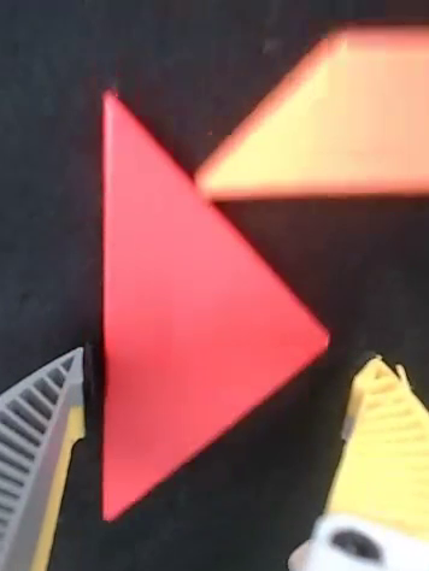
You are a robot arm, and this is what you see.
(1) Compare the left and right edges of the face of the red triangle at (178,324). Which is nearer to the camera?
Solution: left
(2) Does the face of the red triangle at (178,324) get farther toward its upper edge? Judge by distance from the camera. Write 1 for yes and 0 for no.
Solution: 0
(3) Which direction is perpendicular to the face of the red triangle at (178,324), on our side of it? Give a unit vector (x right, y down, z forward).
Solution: x=0.21, y=0.36, z=-0.91
